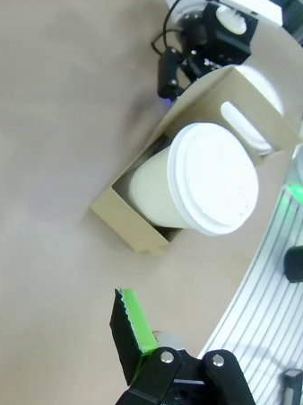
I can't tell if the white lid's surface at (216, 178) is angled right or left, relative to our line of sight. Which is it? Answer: Right.
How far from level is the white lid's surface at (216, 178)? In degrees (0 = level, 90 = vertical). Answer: 4 degrees.
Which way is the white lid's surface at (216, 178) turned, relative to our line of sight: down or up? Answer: Up.
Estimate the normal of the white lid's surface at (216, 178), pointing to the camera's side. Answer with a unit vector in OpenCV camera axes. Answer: x=0.41, y=-0.16, z=-0.90
